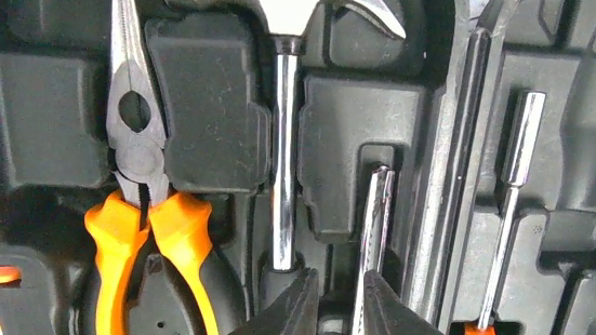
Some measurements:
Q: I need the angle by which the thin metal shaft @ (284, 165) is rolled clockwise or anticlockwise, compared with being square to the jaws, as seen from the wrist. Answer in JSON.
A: {"direction": "clockwise", "degrees": 5}
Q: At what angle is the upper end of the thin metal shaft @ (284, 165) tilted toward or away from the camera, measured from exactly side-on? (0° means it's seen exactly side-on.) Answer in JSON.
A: {"direction": "toward", "degrees": 20}
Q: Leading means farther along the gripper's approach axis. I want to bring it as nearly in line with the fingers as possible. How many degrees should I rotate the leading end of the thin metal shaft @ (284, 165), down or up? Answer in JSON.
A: {"turn": "down", "degrees": 66}
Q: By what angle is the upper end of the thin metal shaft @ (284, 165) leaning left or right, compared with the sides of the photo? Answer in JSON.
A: {"direction": "right", "degrees": 1}
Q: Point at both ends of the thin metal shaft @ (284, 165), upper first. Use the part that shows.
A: (286, 54) and (283, 270)
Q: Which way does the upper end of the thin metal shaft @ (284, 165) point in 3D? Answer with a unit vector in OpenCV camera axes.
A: (0.03, -0.95, -0.32)
